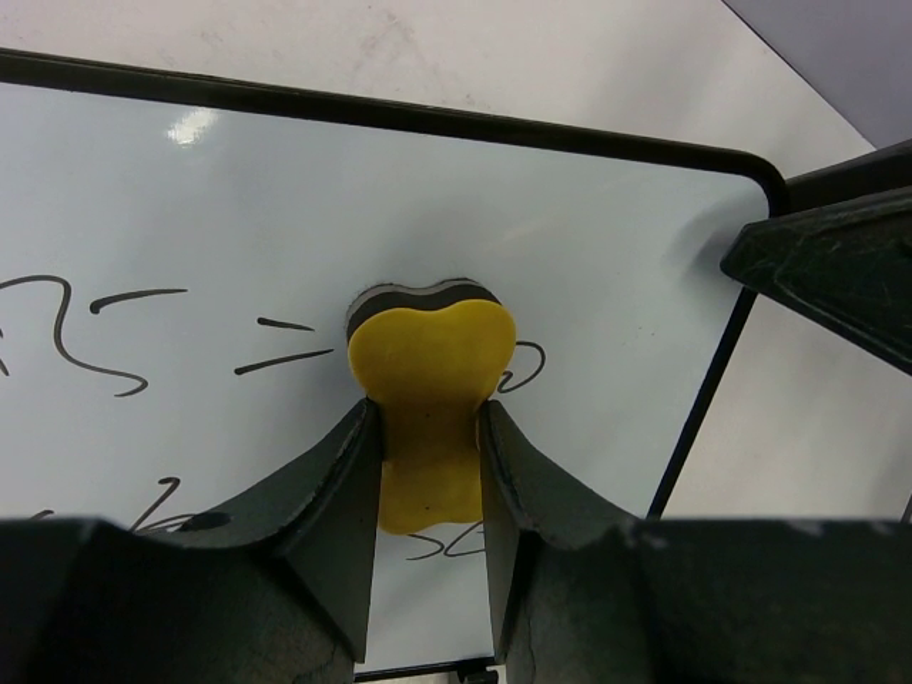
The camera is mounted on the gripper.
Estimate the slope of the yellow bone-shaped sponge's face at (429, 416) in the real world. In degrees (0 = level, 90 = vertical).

37°

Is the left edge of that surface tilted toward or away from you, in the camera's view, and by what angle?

Toward me by 9°

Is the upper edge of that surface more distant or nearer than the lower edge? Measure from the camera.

Nearer

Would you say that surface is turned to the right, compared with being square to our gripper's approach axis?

Yes

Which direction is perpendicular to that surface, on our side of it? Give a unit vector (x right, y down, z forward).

x=0.17, y=0.48, z=-0.86

